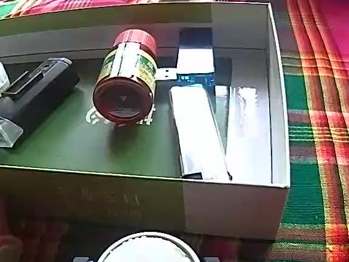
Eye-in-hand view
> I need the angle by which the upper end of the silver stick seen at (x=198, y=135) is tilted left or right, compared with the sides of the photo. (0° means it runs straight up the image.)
Left by 13 degrees
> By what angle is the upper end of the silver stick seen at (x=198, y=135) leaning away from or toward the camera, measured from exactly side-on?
Away by 47 degrees
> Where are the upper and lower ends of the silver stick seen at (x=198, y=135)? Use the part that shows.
(x=186, y=83) and (x=210, y=187)
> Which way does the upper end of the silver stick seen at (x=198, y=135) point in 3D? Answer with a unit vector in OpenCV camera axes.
x=-0.11, y=-0.67, z=0.74
